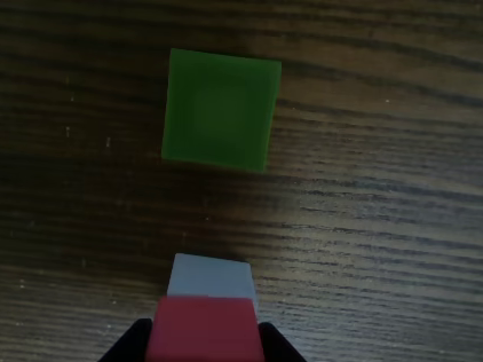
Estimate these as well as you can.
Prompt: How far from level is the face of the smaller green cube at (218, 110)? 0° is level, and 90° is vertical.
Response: 2°.

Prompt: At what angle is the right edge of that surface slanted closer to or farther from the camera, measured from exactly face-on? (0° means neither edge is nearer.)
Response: 0°.

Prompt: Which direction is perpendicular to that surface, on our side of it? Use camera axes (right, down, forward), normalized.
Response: (0.06, 0.19, -0.98)

